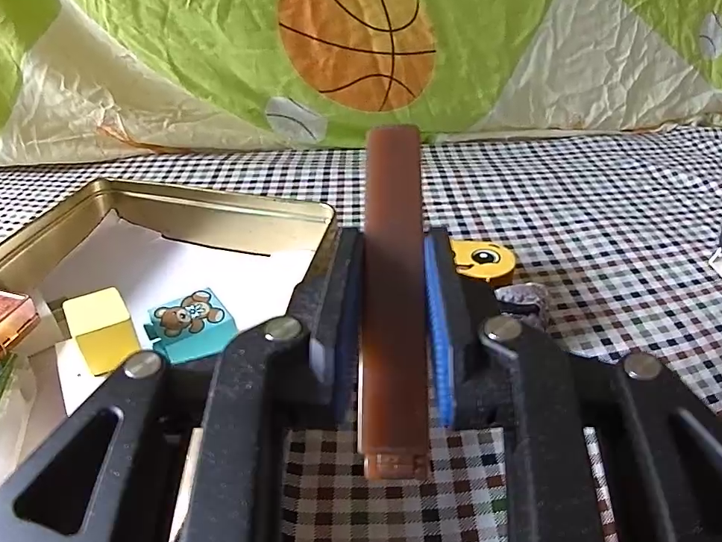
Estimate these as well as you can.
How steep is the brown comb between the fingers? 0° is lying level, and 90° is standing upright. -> 32°
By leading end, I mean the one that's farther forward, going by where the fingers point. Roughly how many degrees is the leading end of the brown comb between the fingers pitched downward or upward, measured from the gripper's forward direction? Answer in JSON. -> {"direction": "up", "degrees": 36}
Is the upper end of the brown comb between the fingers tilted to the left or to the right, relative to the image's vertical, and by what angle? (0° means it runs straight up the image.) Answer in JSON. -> {"direction": "none", "degrees": 0}
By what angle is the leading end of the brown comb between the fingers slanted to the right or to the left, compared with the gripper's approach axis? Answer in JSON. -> {"direction": "none", "degrees": 0}
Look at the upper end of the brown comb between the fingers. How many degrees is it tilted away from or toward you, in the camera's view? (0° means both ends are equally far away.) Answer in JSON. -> {"direction": "away", "degrees": 20}
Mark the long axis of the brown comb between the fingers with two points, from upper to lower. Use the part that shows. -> column 393, row 125 and column 393, row 480
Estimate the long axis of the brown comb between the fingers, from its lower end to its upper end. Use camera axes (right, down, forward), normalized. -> x=0.03, y=-0.93, z=0.36
